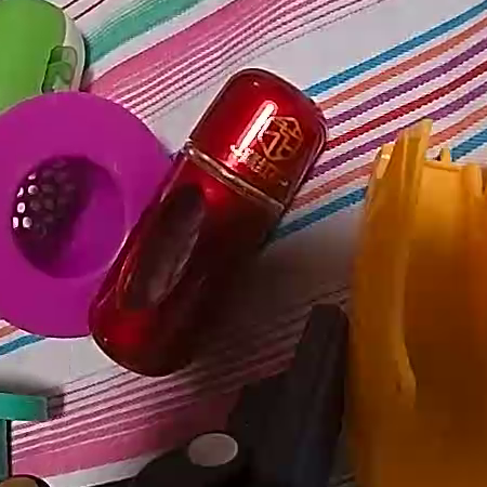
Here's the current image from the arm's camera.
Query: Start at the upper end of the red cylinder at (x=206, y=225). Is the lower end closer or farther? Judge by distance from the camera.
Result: farther
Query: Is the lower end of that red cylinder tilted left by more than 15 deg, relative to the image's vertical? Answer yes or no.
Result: yes
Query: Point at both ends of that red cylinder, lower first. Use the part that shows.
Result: (x=124, y=367) and (x=293, y=86)
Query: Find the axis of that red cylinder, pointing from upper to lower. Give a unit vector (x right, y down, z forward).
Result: (-0.52, 0.84, 0.13)
